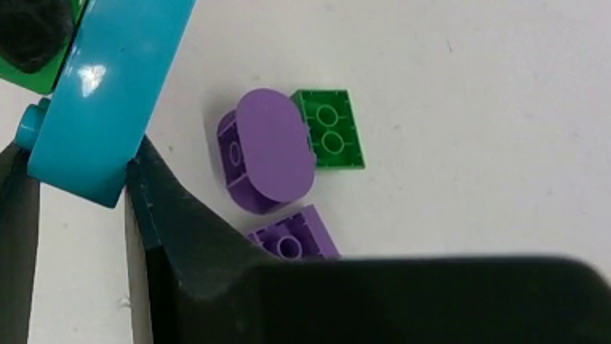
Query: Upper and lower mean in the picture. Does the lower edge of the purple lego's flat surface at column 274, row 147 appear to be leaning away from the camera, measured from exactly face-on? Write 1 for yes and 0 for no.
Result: 0
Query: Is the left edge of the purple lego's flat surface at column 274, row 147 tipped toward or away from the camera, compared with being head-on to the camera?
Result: toward
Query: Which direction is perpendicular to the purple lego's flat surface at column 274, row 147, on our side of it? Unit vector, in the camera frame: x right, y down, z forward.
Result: x=0.44, y=-0.29, z=-0.85
